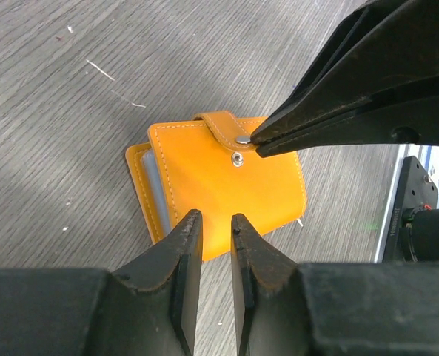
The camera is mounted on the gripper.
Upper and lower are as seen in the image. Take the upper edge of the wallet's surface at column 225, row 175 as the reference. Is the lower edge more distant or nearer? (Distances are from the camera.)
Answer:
nearer
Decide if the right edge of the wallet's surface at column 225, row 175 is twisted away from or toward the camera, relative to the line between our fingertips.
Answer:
away
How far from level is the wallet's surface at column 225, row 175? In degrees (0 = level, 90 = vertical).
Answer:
6°
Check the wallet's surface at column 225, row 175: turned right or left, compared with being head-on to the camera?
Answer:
right
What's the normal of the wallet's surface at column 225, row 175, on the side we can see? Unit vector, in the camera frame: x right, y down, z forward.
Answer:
[0.51, -0.23, -0.83]
